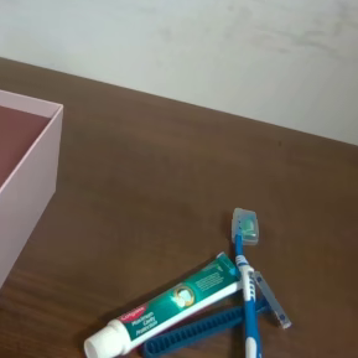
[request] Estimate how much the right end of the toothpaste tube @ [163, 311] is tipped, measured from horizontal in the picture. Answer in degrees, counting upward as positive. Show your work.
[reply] Ends: right [238, 272]; left [84, 351]
Result: 27
